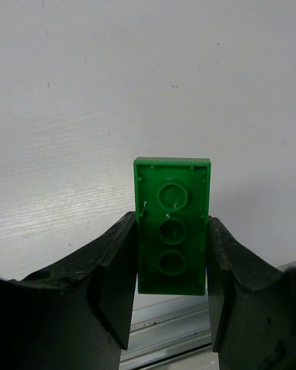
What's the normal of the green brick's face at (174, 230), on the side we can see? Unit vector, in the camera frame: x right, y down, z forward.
x=-0.10, y=0.24, z=-0.97

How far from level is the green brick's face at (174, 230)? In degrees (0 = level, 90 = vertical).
19 degrees

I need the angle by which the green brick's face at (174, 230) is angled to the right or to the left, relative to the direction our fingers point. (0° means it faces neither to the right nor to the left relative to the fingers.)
2 degrees to the right

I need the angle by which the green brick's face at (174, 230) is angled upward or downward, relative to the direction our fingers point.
36 degrees upward

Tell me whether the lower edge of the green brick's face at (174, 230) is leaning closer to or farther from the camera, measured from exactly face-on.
Farther from the camera

